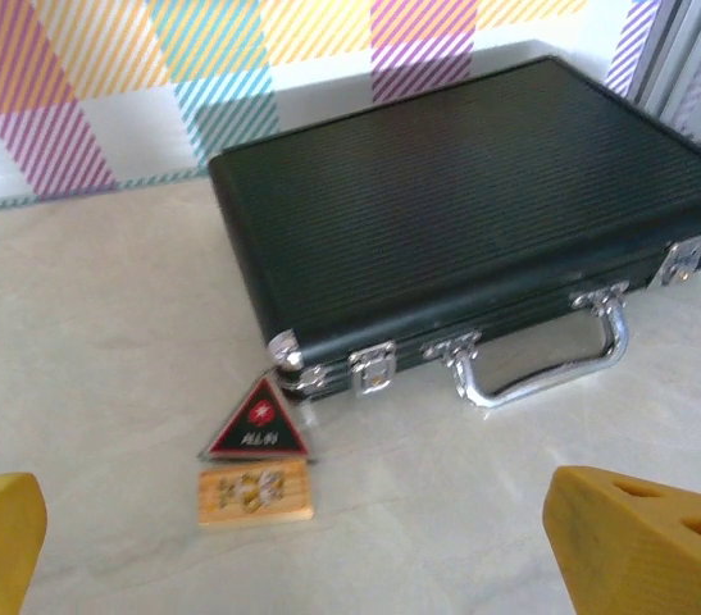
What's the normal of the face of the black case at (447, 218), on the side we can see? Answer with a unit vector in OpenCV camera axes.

[-0.04, -0.62, -0.78]

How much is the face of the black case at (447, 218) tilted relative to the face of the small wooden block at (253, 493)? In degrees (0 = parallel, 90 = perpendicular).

2 degrees

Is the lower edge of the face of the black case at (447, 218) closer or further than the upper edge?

Closer

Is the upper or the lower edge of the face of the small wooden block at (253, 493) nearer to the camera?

Lower

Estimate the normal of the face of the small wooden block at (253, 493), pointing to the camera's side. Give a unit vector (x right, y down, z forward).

[-0.06, -0.60, -0.80]

